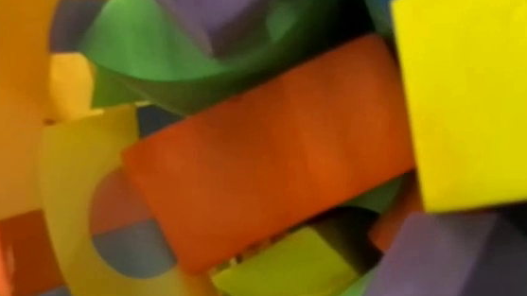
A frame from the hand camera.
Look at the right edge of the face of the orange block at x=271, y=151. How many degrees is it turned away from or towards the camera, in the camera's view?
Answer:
13° towards
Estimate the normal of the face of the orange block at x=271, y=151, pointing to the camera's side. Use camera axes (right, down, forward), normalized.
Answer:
(-0.23, 0.08, -0.97)
